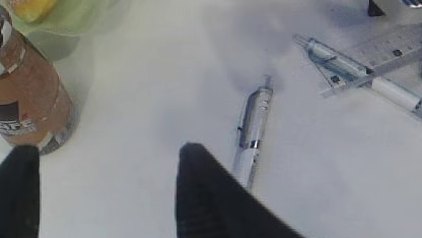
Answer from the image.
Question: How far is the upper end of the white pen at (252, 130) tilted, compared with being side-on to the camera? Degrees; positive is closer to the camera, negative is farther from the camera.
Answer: -23

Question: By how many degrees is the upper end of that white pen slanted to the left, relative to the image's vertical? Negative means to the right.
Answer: -14

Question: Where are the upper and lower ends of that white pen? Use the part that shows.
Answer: (266, 75) and (239, 186)

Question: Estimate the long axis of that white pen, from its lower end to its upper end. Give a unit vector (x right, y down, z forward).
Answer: [0.27, -0.88, 0.39]

